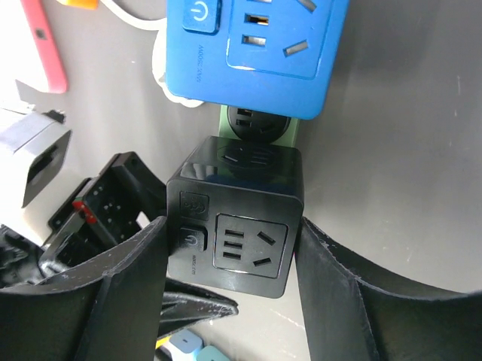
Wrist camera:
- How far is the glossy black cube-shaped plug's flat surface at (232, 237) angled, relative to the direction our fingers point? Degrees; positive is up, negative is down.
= 25
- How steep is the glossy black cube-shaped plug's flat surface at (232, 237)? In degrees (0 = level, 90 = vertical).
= 31 deg
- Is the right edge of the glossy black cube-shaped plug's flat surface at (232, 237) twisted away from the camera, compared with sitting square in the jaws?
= nope
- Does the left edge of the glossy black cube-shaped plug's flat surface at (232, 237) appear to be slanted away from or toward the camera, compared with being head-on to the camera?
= away
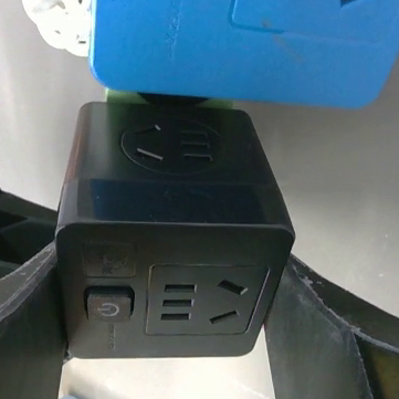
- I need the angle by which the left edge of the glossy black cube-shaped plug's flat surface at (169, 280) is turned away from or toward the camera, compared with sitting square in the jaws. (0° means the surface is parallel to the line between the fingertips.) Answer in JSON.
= {"direction": "toward", "degrees": 4}
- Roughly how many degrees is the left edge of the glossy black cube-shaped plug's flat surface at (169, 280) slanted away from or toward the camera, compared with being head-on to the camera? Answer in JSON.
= {"direction": "toward", "degrees": 5}
